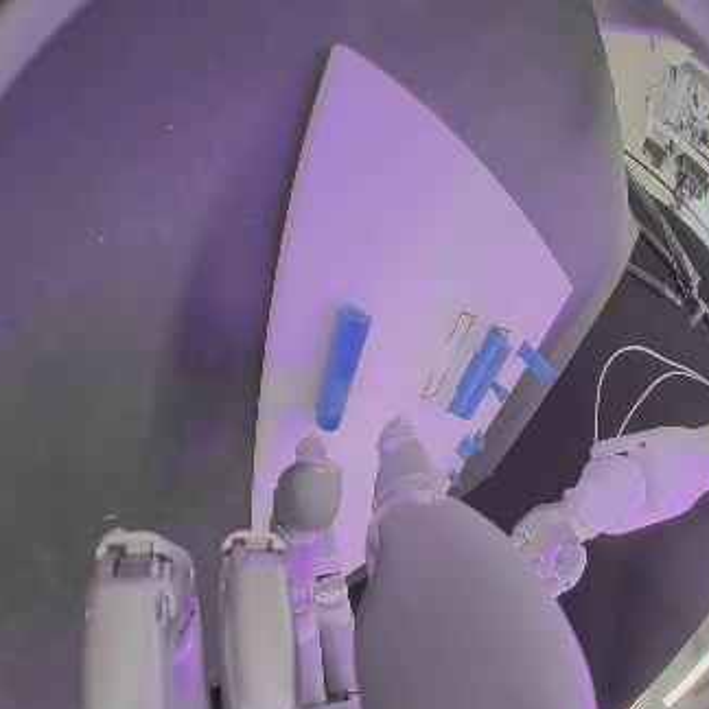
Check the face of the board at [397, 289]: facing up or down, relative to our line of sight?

Down

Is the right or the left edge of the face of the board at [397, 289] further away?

Right

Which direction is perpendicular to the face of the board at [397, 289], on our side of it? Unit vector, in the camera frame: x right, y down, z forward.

[0.60, 0.51, -0.62]

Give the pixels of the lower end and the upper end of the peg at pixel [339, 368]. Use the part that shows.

[324, 429] and [356, 307]

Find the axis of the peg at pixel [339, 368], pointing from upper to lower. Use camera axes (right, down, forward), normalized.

[-0.30, 0.85, 0.44]

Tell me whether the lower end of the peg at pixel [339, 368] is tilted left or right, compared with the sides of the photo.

Left

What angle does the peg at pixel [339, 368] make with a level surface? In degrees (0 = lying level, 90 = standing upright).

0°

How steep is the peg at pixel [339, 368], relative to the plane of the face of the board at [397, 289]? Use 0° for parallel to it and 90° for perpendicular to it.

1°

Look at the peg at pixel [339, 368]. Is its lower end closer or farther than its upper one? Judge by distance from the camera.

Farther

